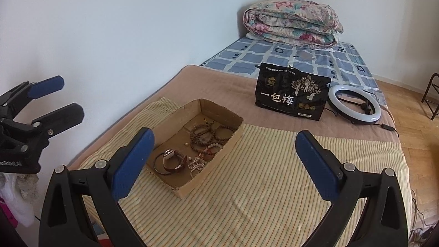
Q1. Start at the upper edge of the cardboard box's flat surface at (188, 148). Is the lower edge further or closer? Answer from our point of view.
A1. closer

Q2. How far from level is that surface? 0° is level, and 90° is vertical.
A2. 1°

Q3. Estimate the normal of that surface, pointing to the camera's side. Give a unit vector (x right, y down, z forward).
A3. [-0.05, -0.70, -0.71]

